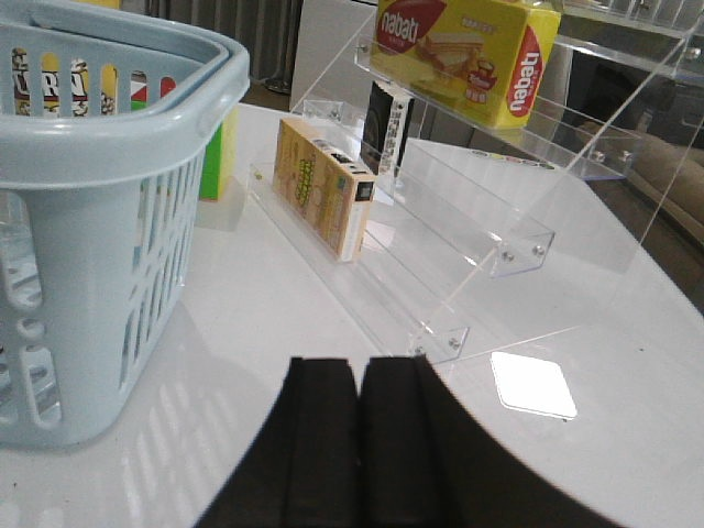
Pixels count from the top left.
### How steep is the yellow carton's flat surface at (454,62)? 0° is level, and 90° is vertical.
87°

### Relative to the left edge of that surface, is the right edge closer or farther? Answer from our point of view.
closer

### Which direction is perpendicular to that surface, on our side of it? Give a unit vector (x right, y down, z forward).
x=-0.85, y=0.16, z=-0.50

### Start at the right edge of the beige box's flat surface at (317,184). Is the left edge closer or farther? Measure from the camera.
farther

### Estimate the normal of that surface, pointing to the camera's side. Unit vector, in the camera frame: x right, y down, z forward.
x=-0.84, y=0.12, z=-0.53

